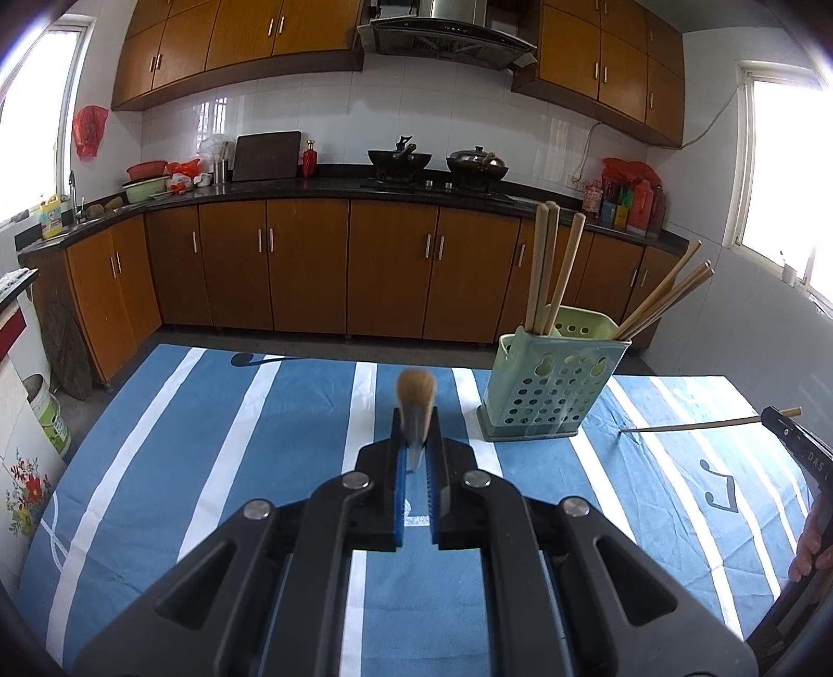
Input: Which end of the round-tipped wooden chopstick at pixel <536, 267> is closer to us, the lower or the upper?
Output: Upper
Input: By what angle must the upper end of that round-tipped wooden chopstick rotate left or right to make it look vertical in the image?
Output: Turn it 7 deg left
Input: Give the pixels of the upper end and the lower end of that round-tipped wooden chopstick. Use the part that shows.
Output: <542, 203> and <527, 331>
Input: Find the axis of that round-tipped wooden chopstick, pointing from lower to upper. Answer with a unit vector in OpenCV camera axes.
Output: [-0.18, -0.58, -0.79]
